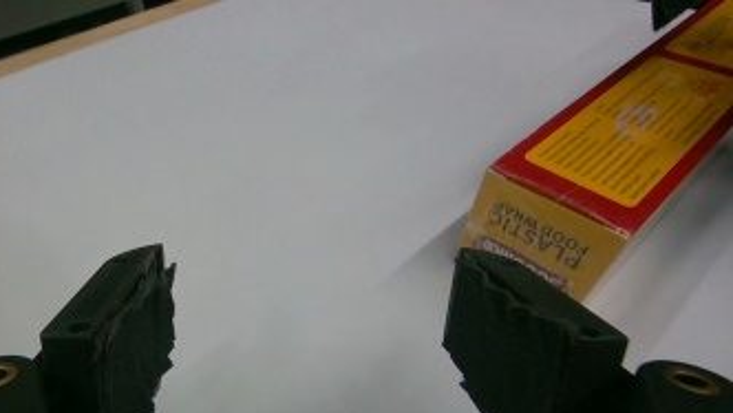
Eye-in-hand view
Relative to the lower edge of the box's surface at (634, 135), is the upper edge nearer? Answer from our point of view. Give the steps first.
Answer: Normal (right, down, forward): (0.09, -0.76, -0.65)
Result: No.
